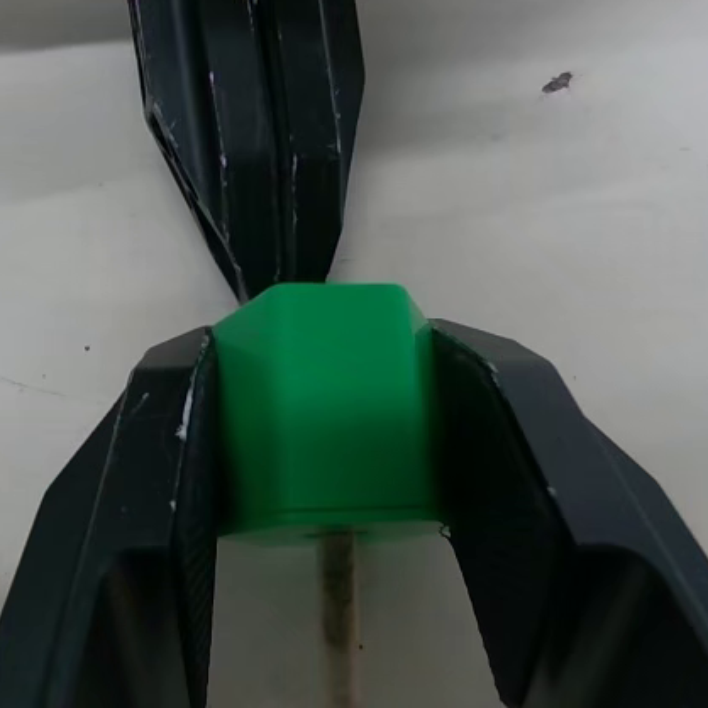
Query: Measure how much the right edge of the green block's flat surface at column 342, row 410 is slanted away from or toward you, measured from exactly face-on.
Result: Away from me by 12°.
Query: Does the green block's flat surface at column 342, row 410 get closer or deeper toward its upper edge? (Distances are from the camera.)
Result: Deeper.
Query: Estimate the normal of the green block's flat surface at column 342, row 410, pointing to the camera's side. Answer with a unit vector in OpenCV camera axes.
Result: [0.21, -0.32, -0.92]
